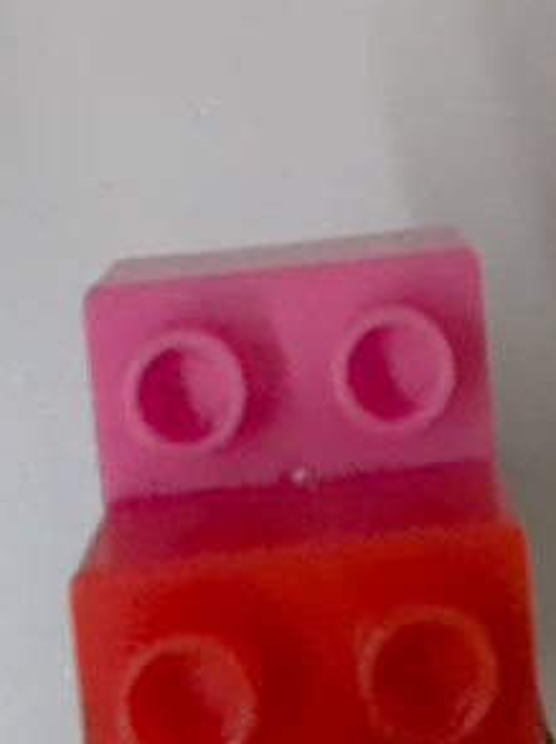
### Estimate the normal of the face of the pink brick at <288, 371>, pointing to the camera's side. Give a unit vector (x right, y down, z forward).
x=-0.09, y=0.27, z=-0.96

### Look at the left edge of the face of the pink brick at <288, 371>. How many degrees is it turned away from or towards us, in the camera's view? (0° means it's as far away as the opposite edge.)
5° away

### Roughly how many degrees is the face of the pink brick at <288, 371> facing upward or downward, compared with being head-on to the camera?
16° down

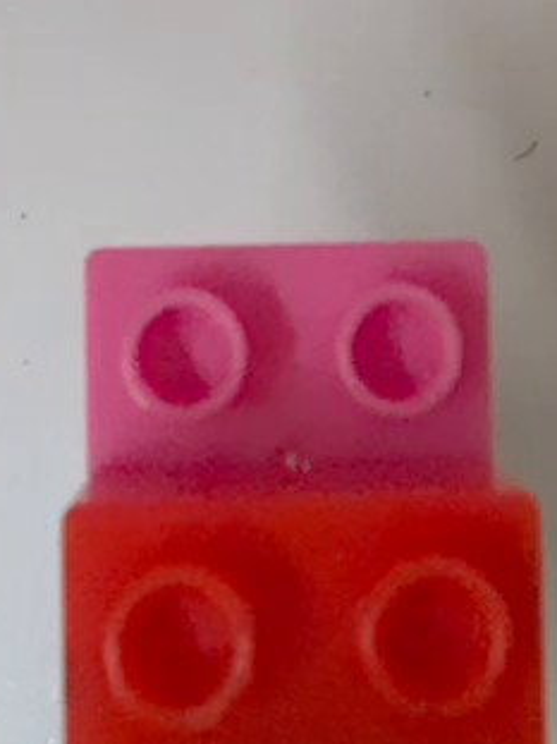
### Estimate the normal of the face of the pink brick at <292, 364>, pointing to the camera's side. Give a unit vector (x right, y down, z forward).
x=-0.03, y=0.05, z=-1.00

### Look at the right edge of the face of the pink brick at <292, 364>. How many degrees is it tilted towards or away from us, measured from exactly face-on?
1° towards

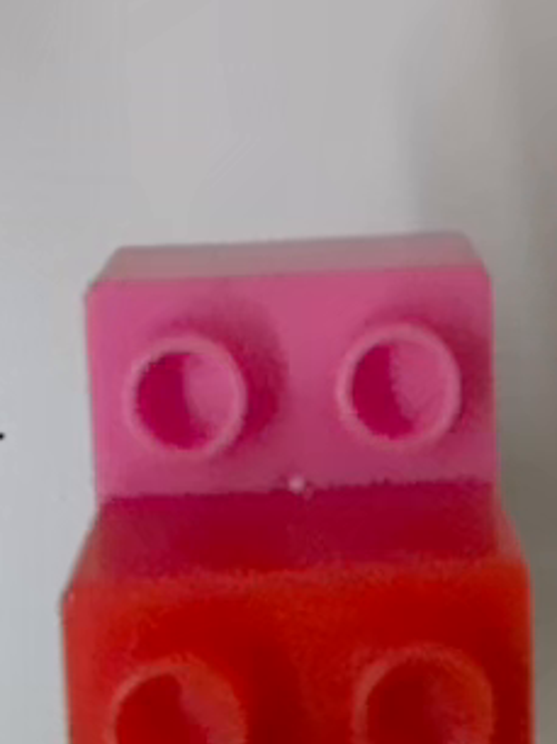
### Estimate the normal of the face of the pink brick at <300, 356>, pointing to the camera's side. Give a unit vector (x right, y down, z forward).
x=-0.04, y=0.14, z=-0.99

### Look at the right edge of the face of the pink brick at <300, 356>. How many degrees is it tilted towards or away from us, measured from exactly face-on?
1° towards

